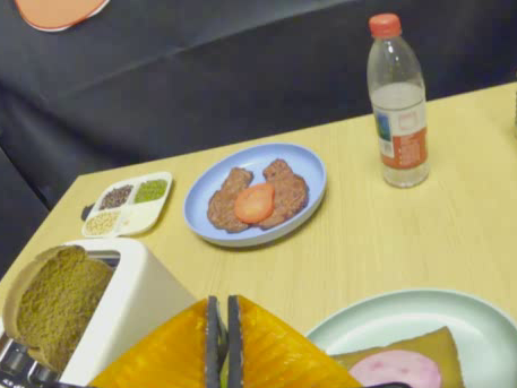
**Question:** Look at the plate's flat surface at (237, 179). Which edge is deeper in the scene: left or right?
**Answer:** The left edge

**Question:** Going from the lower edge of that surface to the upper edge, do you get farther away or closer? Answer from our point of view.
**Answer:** Farther away

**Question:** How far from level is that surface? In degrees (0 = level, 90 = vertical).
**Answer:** 2 degrees

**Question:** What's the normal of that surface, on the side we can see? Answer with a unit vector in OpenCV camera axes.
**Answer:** x=-0.30, y=-0.69, z=-0.66

